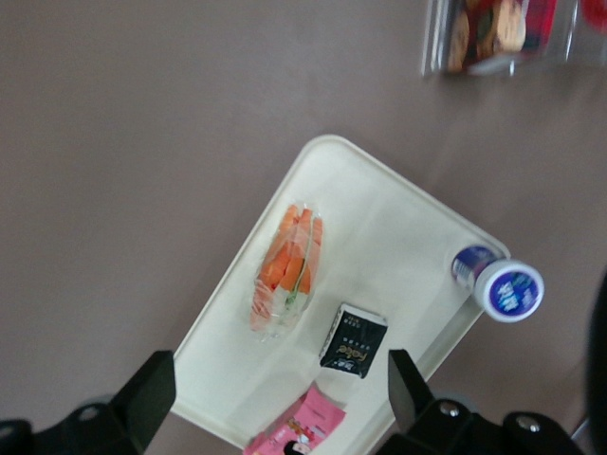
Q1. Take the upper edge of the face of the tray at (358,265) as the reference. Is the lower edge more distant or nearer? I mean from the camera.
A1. more distant

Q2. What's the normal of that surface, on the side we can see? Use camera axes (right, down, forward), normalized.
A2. (-0.02, 0.20, -0.98)

